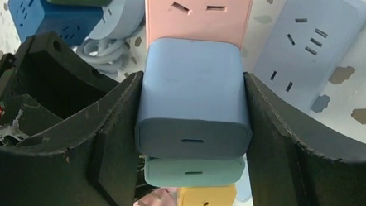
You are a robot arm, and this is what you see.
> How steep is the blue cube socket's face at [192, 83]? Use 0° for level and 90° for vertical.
67 deg.
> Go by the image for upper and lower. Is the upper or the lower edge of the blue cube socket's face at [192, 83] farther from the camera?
Upper.
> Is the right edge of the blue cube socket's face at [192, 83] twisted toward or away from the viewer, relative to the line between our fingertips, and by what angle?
6 deg away.
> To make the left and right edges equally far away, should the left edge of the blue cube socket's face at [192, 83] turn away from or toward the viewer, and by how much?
Turn it 6 deg away from the viewer.
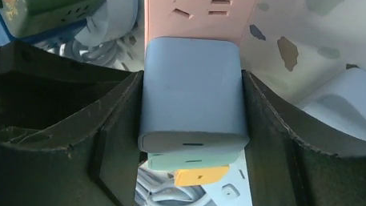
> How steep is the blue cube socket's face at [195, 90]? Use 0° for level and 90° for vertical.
77 deg.
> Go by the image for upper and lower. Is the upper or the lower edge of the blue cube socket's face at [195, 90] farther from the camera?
Upper.
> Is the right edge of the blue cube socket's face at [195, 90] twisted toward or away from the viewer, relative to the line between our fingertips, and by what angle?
6 deg away.
